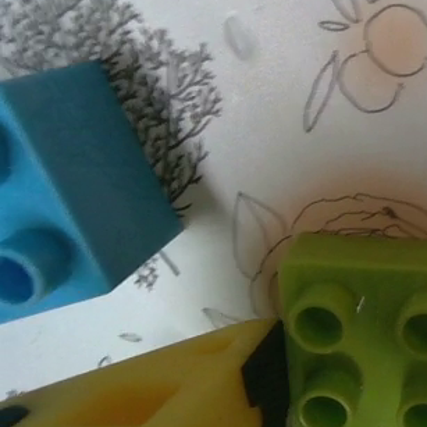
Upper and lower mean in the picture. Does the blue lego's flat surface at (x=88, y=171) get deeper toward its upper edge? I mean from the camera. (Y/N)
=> Y
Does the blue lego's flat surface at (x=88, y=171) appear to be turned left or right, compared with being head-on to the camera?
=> right
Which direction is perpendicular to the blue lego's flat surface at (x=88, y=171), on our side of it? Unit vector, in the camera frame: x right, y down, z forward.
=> x=0.79, y=-0.23, z=-0.57
